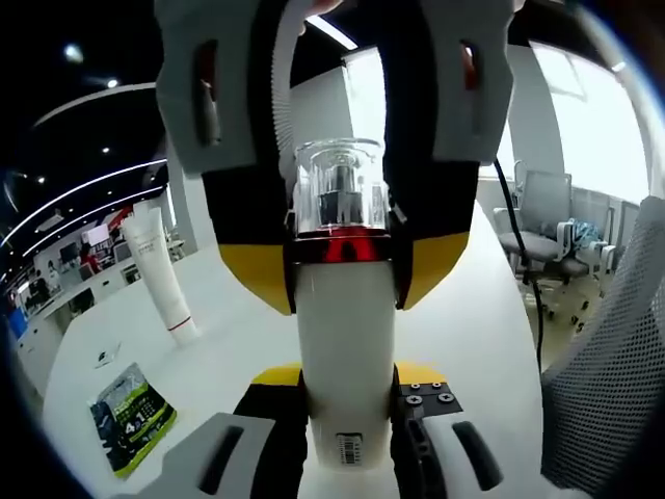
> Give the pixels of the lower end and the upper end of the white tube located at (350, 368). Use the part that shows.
(351, 470) and (347, 262)
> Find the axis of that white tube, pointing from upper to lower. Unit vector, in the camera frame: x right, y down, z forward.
x=0.03, y=1.00, z=-0.03
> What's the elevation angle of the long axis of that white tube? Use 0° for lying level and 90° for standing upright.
71°
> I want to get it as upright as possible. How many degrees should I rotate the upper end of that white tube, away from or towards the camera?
Turn it 17° towards the camera
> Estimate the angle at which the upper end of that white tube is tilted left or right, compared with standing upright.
9° right
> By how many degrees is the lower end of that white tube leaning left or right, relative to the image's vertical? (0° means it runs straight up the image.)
1° right
